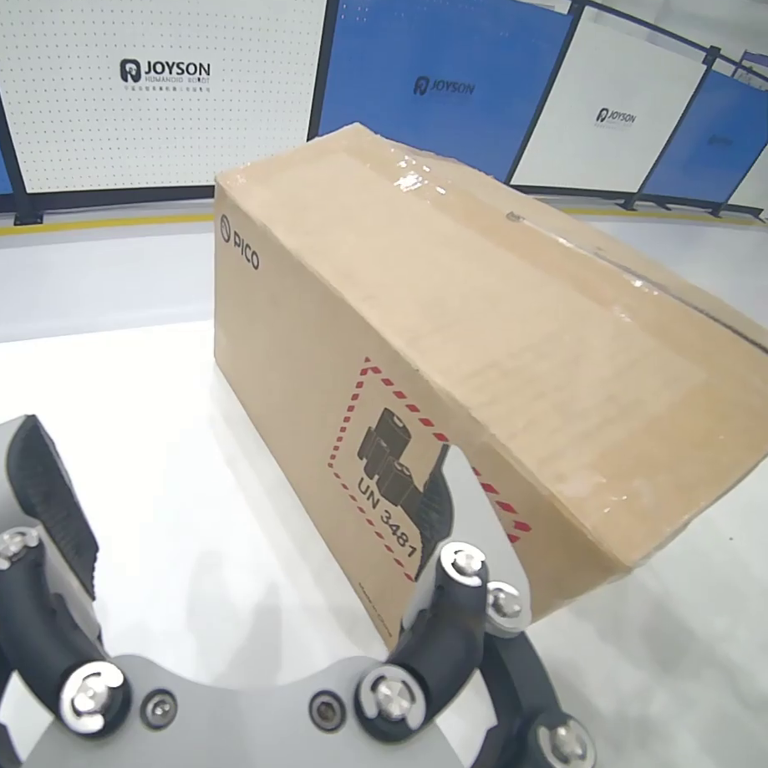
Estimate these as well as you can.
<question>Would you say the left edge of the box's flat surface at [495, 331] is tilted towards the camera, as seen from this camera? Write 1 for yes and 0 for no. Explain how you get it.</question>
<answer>Normal (right, down, forward): x=0.14, y=-0.65, z=-0.74
Result: 1</answer>
